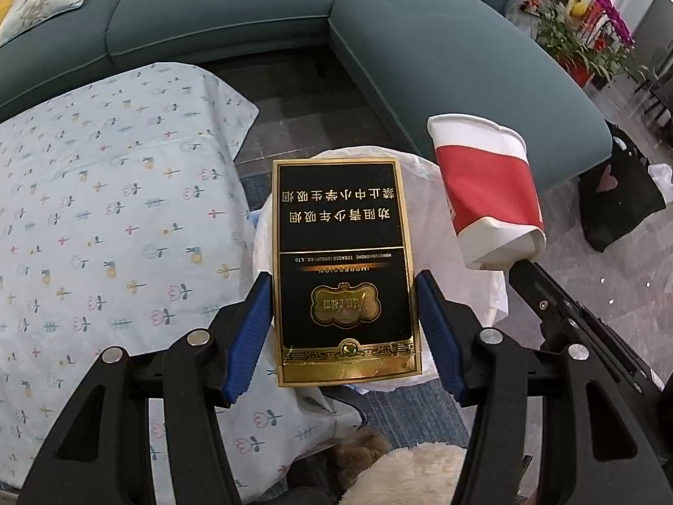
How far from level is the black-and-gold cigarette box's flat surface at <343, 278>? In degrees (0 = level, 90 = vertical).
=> 16°
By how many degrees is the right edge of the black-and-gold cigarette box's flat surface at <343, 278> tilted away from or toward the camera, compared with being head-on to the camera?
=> 2° away
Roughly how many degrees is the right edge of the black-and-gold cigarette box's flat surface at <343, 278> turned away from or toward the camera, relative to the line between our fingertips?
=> 2° away
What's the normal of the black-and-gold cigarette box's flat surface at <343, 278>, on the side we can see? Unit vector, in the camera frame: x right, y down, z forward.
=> [0.02, -0.16, -0.99]
